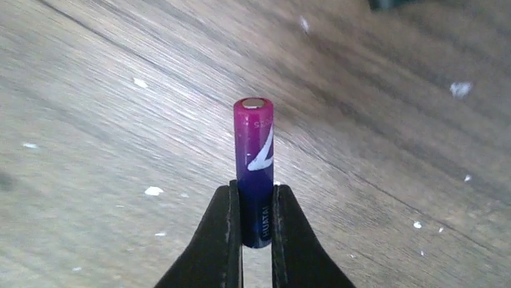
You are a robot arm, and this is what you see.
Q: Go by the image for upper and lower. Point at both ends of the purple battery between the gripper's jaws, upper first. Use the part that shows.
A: (252, 97) and (257, 247)
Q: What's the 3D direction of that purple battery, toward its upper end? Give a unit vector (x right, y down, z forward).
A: [-0.03, -0.89, -0.46]
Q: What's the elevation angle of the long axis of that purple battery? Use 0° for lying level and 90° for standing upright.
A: 0°
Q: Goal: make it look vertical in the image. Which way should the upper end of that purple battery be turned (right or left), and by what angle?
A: turn it 2° right
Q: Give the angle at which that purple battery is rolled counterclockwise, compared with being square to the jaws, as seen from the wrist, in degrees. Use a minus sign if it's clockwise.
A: 1
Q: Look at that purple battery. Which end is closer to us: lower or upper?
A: upper
